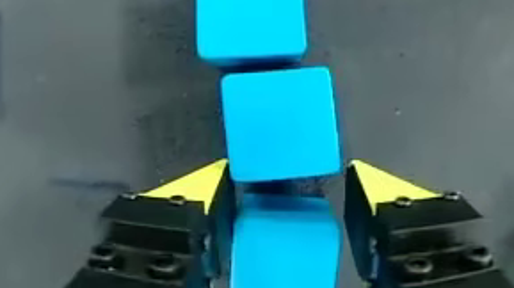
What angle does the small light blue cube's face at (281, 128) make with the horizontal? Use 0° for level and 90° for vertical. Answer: 1°
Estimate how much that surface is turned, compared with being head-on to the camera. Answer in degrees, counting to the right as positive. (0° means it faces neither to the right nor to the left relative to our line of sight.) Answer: 0
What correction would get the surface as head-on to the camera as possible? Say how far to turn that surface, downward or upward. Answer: turn it 6° up
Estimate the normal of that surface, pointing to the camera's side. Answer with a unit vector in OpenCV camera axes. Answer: (-0.07, 0.15, -0.99)
